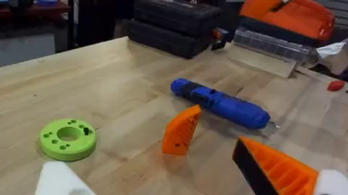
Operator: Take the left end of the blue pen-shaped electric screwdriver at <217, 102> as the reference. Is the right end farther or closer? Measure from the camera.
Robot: closer
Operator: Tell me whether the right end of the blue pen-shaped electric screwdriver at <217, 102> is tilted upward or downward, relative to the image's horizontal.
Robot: down
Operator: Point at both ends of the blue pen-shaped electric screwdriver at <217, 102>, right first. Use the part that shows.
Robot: <267, 124> and <172, 81>
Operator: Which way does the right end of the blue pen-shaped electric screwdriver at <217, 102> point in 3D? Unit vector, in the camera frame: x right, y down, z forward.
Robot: [0.83, 0.41, -0.39]
